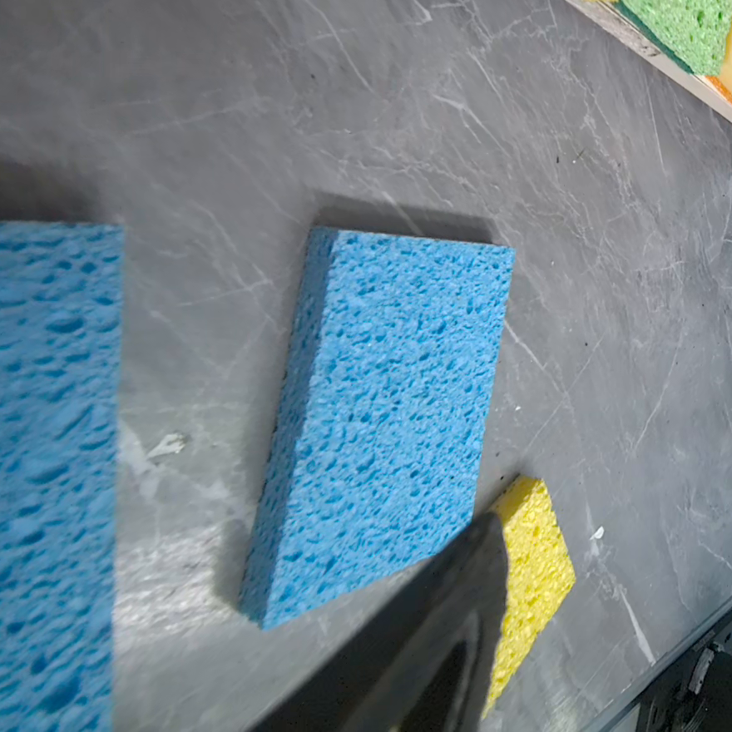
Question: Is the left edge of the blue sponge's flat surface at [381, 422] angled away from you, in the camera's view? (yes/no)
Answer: No

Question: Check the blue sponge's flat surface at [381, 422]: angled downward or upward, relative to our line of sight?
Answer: Down

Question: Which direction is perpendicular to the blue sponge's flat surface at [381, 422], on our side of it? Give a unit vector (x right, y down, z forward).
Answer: x=0.54, y=0.25, z=-0.80

